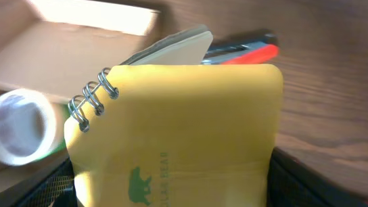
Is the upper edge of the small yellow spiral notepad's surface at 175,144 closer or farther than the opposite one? Closer
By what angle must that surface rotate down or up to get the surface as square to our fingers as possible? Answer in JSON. {"turn": "down", "degrees": 12}
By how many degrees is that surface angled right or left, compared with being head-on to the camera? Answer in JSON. {"direction": "right", "degrees": 4}
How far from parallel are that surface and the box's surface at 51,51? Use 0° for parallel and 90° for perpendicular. 54 deg
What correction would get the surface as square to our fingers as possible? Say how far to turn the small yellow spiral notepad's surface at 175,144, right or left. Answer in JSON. {"turn": "left", "degrees": 4}
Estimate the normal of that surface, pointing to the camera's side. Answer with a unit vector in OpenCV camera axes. x=0.10, y=0.30, z=-0.95
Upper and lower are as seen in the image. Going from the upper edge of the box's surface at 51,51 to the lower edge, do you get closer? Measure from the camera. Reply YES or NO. YES
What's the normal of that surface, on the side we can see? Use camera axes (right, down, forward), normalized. x=0.06, y=-0.60, z=-0.80
